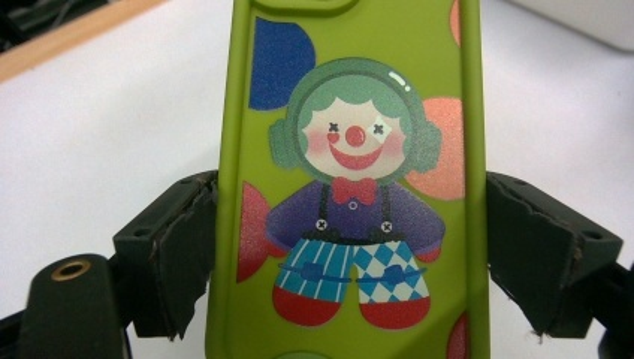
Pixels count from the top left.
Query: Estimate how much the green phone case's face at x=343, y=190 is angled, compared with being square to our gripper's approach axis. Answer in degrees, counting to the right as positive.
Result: -1
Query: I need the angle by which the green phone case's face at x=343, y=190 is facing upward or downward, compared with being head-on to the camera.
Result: 6 deg up.
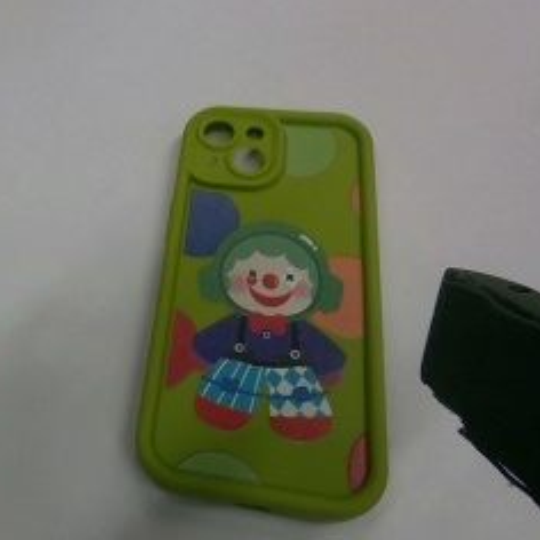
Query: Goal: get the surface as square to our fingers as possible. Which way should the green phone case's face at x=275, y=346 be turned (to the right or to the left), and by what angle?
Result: Turn it 9 deg right.
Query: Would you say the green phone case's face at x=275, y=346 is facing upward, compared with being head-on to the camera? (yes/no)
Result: Yes.
